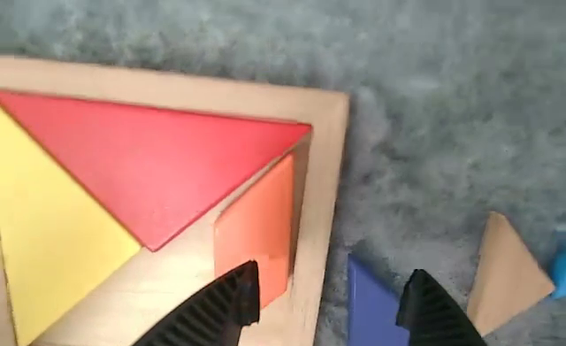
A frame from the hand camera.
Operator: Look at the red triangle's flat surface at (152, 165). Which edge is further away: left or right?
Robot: left
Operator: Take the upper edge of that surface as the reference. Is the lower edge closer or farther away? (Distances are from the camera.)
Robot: farther away
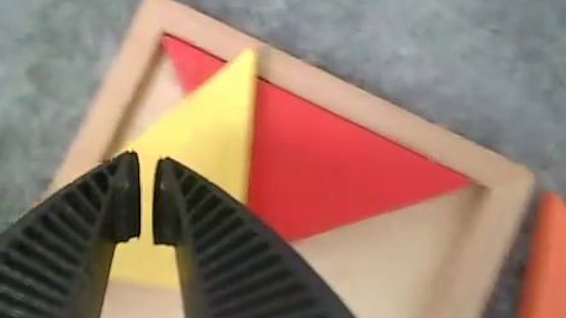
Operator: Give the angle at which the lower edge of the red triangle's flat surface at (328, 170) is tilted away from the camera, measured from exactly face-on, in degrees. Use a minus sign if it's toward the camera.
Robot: 2
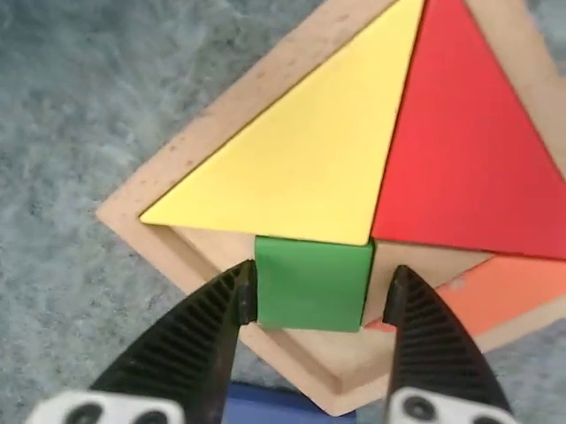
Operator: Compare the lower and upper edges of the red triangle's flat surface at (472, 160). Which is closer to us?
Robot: upper
